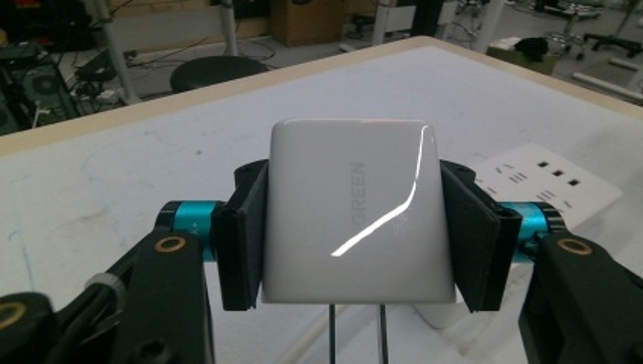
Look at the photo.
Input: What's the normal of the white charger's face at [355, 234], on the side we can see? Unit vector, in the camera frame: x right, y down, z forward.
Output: (0.00, -0.29, -0.96)
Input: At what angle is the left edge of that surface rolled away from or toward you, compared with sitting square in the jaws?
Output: 0 degrees
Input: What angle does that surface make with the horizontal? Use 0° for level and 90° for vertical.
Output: 34 degrees
